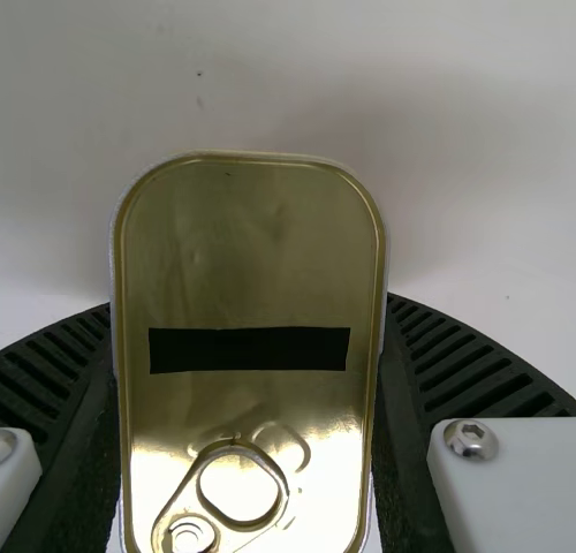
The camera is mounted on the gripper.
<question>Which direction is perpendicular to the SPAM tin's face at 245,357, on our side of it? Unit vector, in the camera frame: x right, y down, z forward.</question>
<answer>[0.10, 0.10, -0.99]</answer>
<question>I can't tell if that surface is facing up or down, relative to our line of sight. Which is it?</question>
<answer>down</answer>
